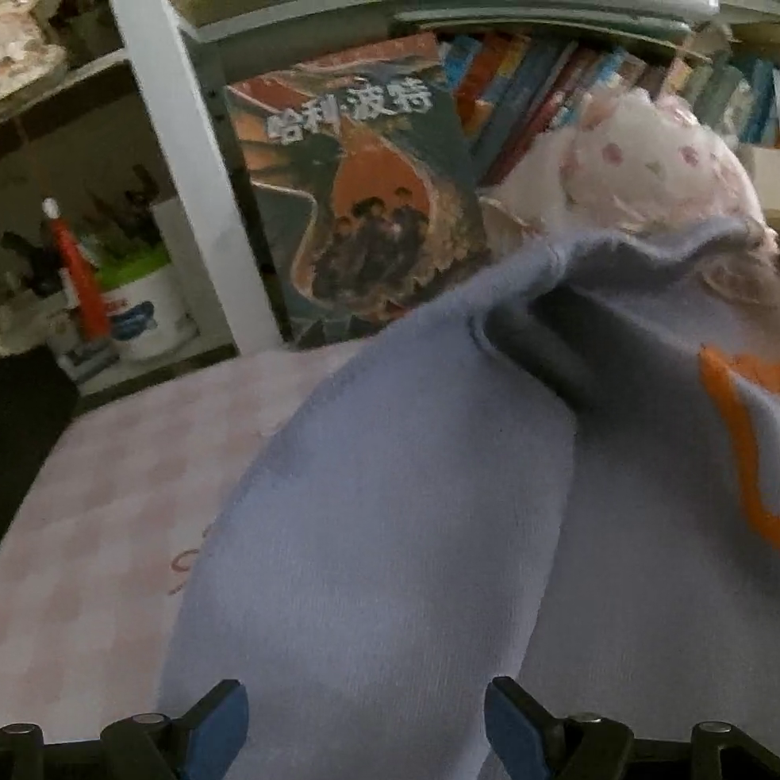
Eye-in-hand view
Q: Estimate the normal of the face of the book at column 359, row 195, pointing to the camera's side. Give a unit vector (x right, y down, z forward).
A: (-0.09, 0.26, -0.96)
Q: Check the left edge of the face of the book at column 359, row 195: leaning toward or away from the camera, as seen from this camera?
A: Away from the camera
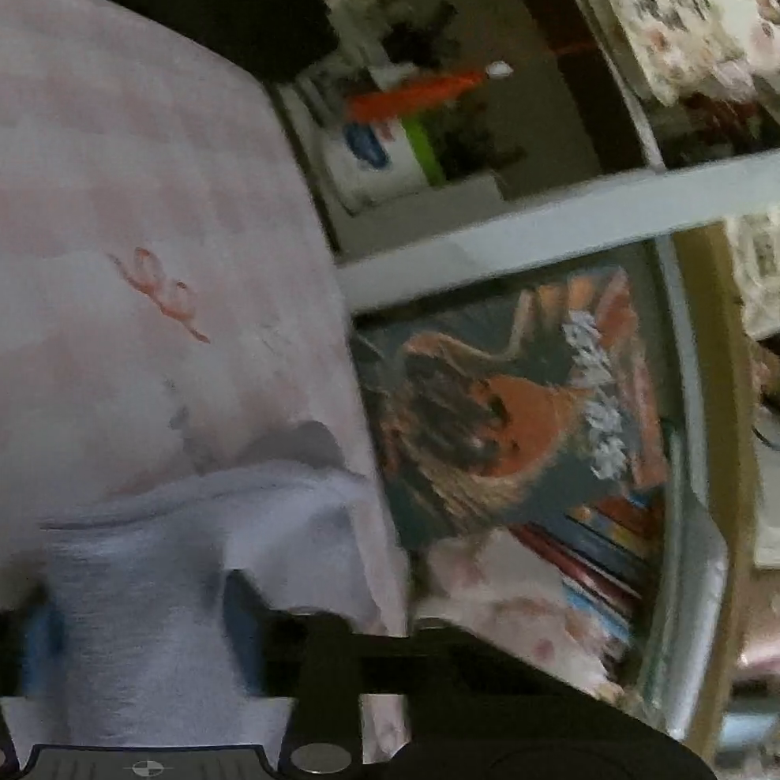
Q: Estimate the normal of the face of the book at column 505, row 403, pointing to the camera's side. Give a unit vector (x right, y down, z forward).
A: (-0.01, -0.02, -1.00)
